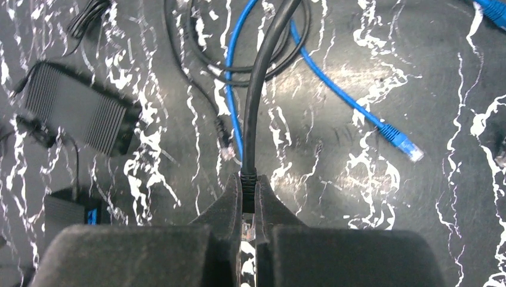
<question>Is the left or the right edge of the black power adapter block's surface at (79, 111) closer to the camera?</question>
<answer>right</answer>
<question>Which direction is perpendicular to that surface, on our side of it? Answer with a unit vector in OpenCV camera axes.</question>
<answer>x=-0.23, y=0.12, z=-0.97</answer>
